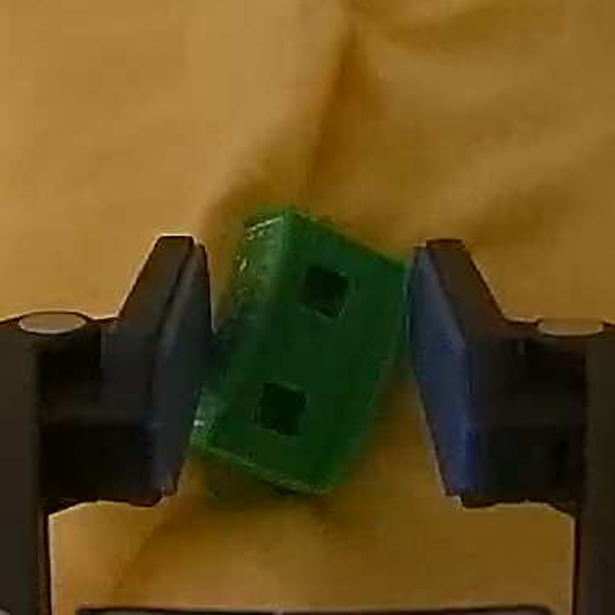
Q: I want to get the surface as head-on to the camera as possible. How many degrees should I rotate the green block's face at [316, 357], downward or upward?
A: Turn it up by 2°.
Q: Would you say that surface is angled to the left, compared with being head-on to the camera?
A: No.
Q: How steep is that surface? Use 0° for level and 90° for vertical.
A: 42°.
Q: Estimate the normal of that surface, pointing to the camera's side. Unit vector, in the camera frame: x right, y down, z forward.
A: x=0.40, y=-0.01, z=-0.92
